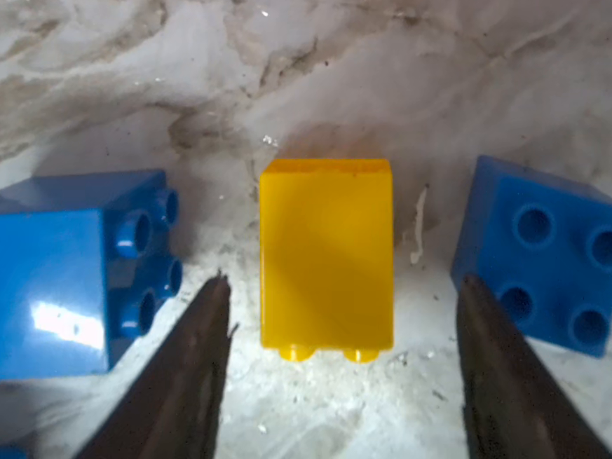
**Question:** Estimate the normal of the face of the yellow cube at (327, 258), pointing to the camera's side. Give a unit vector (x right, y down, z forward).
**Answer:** x=-0.13, y=0.29, z=-0.95

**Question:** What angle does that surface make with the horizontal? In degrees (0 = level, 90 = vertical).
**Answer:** 3°

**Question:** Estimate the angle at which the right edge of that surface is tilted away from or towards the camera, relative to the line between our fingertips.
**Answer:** towards the camera by 3°

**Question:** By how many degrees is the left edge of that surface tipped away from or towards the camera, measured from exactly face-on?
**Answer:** away from the camera by 5°

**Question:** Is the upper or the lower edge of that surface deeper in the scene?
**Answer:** the lower edge

